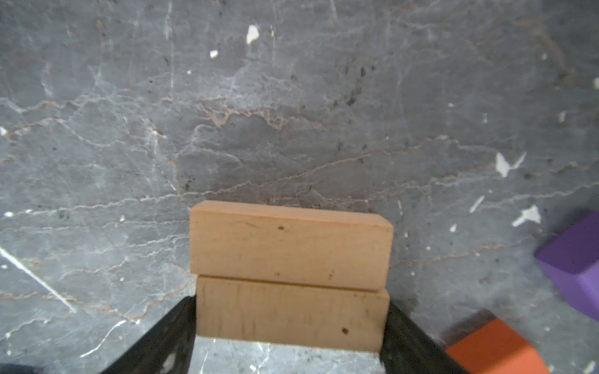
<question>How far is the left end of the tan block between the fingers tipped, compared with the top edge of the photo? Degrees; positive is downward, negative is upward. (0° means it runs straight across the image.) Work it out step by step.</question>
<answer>Ends: left <191, 305>; right <393, 327>
Result: -6</answer>
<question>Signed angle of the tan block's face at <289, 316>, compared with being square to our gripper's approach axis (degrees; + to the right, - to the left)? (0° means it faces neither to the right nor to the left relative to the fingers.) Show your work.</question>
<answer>Normal (right, down, forward): x=0.03, y=0.12, z=-0.99
Fingers: x=-0.06, y=-0.45, z=0.89
Result: -2</answer>
